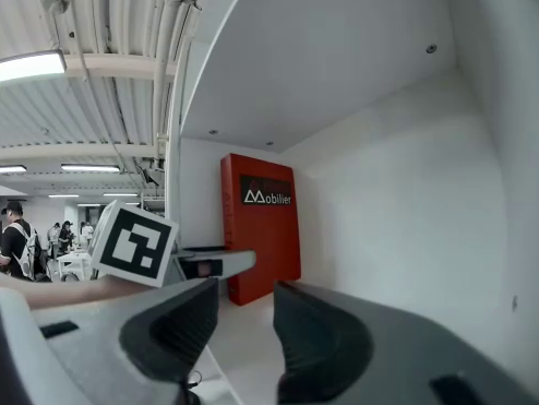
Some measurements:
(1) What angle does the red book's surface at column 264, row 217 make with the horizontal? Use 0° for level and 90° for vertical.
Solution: 90°
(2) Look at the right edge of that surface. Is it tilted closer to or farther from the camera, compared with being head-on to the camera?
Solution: farther from the camera
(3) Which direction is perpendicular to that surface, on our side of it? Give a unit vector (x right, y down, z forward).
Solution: (0.59, -0.13, -0.79)
